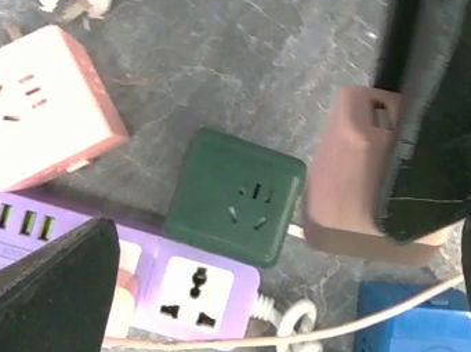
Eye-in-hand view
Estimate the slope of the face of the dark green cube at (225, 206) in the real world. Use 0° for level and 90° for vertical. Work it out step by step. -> Normal (right, down, forward): (-0.01, 0.01, -1.00)
Up: (0.01, 0.02, -1.00)
Result: 2 degrees
